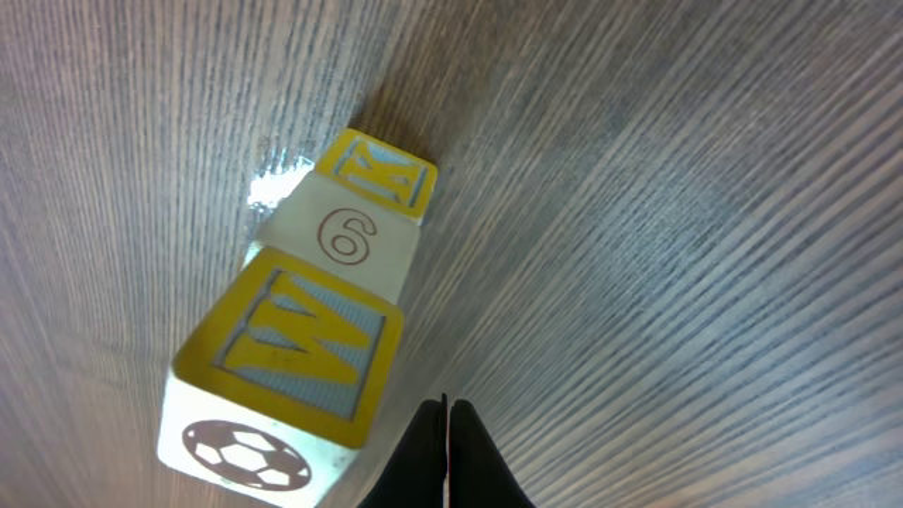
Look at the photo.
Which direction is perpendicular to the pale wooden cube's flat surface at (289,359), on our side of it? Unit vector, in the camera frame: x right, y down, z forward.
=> (0.37, -0.54, -0.76)
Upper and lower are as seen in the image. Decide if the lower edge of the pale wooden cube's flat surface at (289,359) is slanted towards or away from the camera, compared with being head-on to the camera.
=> towards
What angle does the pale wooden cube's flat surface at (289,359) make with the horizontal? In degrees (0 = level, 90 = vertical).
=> 78 deg
